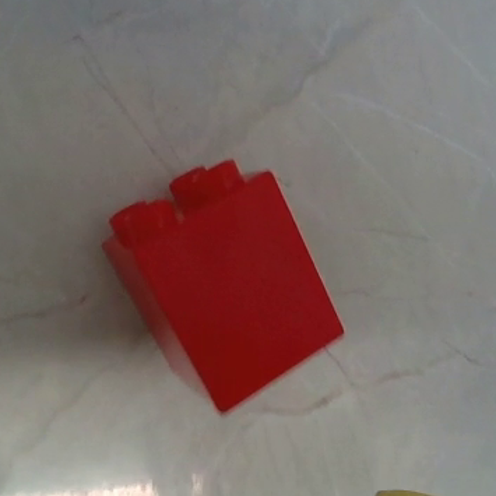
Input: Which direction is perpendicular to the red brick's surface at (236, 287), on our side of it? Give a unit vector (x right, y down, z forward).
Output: x=0.39, y=0.05, z=-0.92
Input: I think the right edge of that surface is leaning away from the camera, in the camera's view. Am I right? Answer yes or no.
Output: Yes
